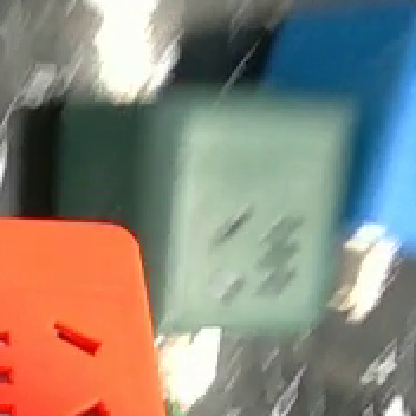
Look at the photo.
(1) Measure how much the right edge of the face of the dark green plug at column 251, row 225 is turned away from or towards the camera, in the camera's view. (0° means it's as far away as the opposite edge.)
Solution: Away from the camera by 36 degrees
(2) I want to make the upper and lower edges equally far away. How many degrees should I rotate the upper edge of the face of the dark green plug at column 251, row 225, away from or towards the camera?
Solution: Turn it away from the camera by 9 degrees
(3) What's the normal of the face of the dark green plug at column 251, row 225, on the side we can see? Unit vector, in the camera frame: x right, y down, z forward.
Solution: [0.54, 0.11, -0.83]
